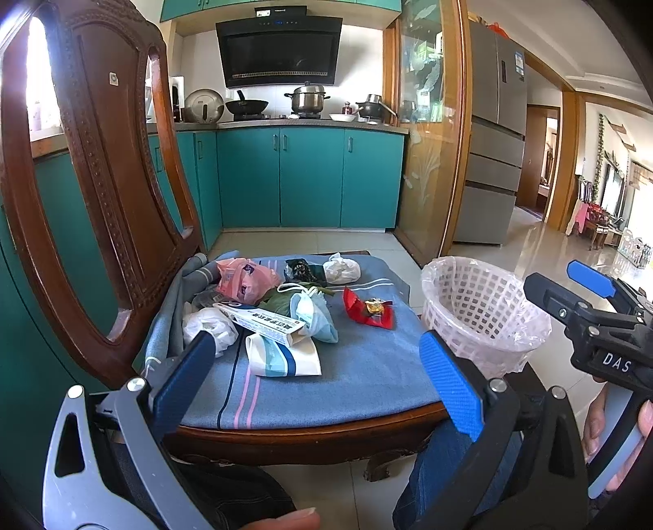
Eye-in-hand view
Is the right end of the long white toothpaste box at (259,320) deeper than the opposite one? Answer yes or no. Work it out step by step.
Ends: right (304,338); left (214,301)
Axis, left to right (right, down, forward): (0.86, 0.16, -0.48)
Result: no
